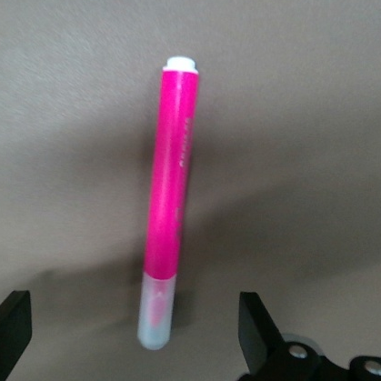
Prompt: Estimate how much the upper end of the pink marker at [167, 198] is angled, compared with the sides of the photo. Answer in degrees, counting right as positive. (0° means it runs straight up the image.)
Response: 6

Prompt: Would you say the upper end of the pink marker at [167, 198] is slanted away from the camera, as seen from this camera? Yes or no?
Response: no

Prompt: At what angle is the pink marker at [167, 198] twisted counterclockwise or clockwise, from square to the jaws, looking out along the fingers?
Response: 7 degrees clockwise

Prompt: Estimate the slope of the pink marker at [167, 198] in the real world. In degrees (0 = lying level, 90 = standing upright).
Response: 2 degrees

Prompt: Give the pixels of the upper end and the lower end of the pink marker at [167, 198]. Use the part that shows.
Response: [182, 56] and [152, 349]

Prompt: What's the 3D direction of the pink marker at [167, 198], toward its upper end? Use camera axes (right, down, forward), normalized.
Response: (0.12, -0.96, -0.27)

